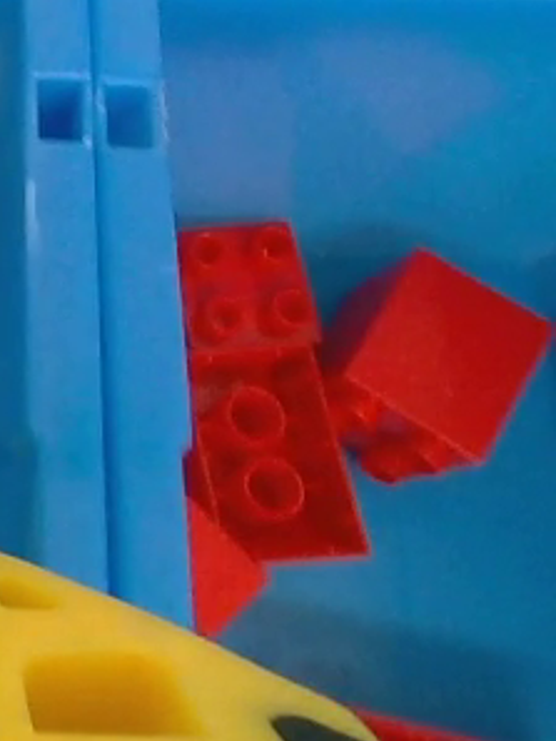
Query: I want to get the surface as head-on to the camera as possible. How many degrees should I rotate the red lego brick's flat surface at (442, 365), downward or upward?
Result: turn it down by 19 deg
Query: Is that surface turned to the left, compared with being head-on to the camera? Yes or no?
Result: no
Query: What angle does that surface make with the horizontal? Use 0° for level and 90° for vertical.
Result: 2 deg
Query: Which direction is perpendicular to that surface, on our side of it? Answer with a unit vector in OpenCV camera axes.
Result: (0.39, -0.27, -0.88)
